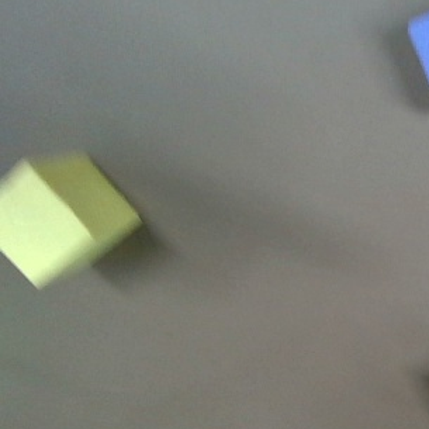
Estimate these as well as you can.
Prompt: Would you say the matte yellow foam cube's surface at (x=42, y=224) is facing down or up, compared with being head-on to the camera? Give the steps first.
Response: Normal (right, down, forward): x=-0.42, y=0.19, z=-0.89
Result: Down.

